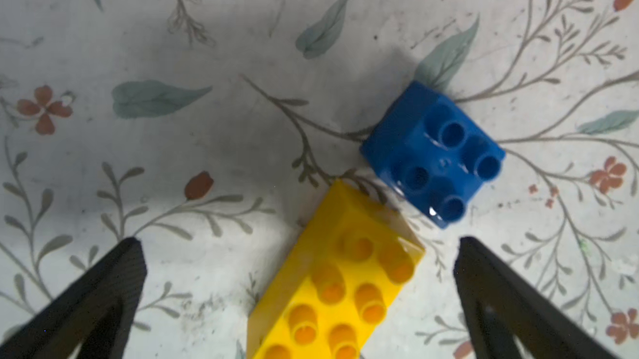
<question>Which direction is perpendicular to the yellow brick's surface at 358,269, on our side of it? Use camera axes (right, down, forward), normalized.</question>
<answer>(0.18, 0.44, -0.88)</answer>
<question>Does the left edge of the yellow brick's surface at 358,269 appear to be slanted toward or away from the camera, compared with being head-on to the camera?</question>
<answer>Toward the camera.</answer>
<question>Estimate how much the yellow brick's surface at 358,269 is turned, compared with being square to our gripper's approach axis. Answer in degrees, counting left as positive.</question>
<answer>-7</answer>
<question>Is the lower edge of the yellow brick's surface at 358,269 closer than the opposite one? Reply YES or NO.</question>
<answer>NO</answer>
